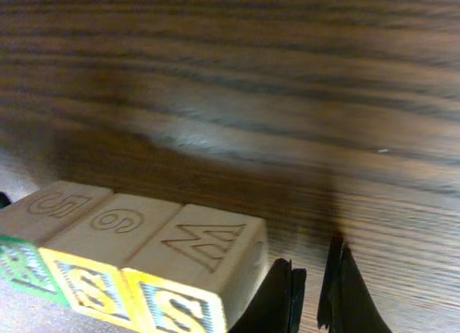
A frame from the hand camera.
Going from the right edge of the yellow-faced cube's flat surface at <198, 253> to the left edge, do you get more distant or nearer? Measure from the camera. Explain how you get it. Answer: Normal (right, down, forward): (-0.12, -0.85, -0.51)
Result: more distant
